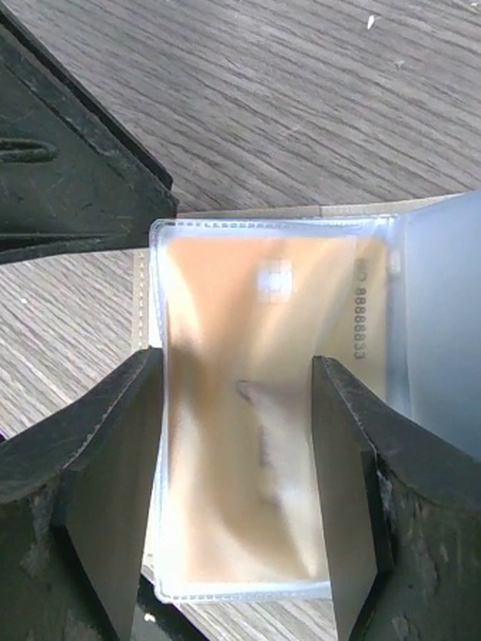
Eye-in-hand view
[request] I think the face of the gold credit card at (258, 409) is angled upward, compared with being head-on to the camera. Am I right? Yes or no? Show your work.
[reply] Normal (right, down, forward): (0.02, 0.07, -1.00)
Result: no
